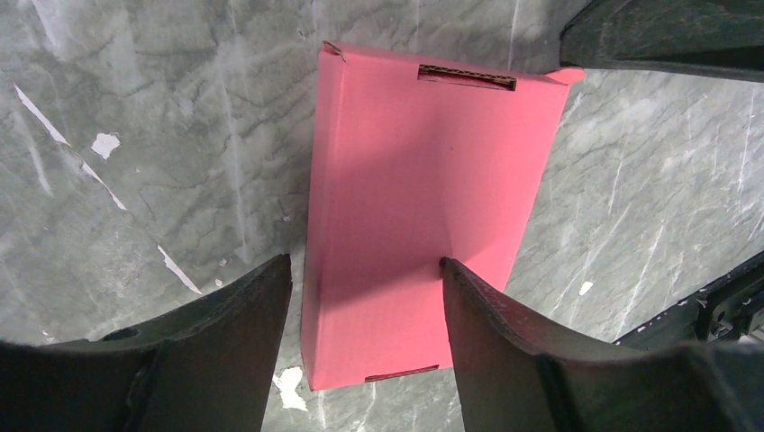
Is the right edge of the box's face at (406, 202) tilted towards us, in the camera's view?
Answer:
no
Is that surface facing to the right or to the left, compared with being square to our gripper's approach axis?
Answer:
right
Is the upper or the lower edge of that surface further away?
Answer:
lower
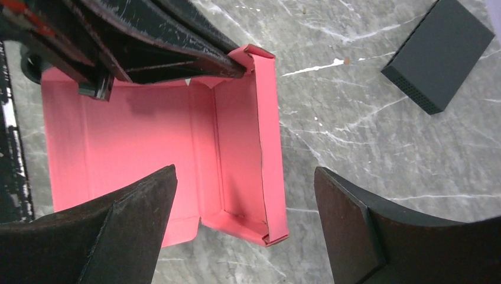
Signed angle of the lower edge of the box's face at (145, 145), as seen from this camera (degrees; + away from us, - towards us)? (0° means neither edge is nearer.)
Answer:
1
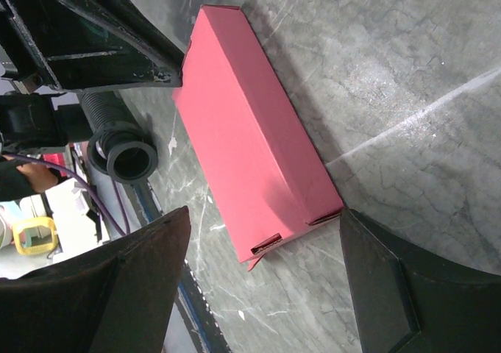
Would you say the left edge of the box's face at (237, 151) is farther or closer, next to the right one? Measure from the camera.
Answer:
farther
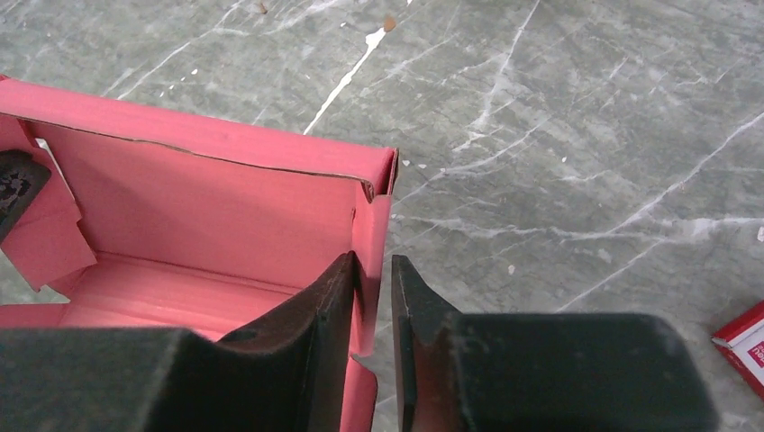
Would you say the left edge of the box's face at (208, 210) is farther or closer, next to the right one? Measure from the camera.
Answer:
farther
